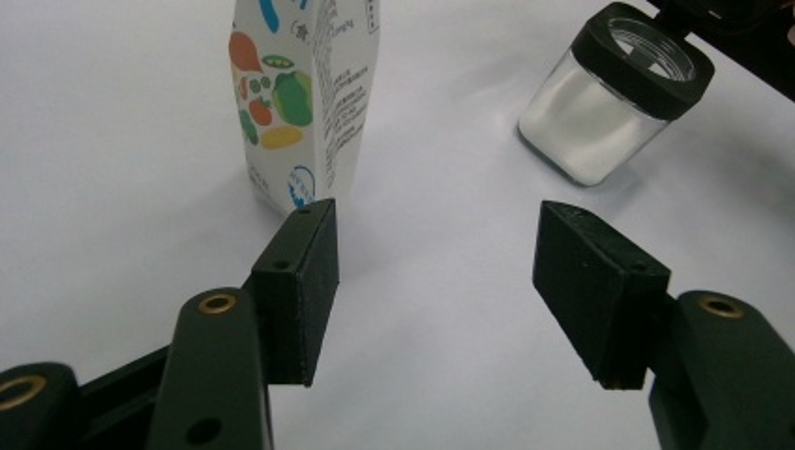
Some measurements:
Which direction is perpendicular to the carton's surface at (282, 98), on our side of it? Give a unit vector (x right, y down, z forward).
x=-0.53, y=0.47, z=-0.71

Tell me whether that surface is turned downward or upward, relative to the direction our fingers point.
Down.

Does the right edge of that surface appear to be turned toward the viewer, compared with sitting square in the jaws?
Yes.

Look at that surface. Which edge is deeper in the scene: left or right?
Left.

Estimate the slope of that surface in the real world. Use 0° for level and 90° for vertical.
81 degrees.

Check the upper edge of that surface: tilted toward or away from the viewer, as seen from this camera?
Toward.

